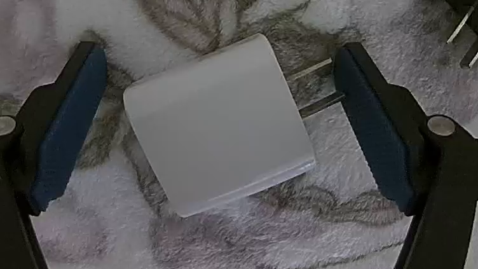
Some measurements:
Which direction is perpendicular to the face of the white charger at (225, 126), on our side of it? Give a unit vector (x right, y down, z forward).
x=0.14, y=0.13, z=-0.98

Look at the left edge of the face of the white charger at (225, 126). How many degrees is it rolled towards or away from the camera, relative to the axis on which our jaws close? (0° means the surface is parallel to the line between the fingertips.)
Towards the camera by 4°.

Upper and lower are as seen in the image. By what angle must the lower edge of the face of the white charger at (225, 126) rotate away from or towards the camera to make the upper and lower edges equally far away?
Turn it towards the camera by 7°.

